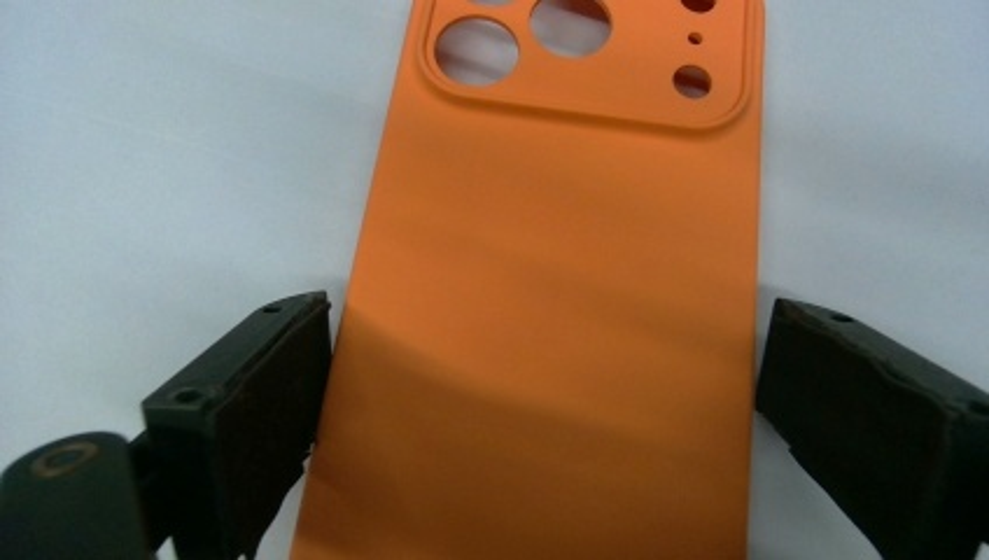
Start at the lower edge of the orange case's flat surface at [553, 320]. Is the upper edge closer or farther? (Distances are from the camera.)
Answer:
Farther.
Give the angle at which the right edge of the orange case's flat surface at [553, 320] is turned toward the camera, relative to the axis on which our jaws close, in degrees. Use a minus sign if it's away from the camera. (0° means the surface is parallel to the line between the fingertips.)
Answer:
1
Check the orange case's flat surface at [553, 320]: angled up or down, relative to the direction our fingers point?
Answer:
Up.
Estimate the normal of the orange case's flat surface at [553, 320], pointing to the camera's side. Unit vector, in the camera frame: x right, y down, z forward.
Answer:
[-0.01, -0.23, -0.97]
